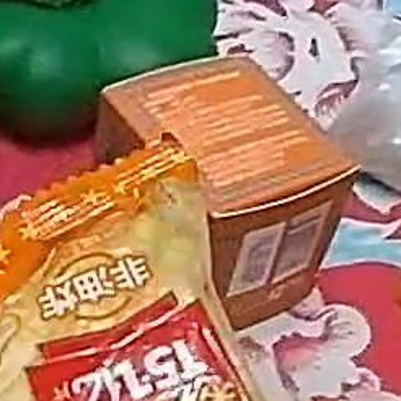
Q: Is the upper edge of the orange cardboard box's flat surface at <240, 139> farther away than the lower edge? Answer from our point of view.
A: Yes.
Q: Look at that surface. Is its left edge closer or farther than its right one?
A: Closer.
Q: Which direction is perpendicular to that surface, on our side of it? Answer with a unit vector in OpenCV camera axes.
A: [0.22, -0.70, -0.67]
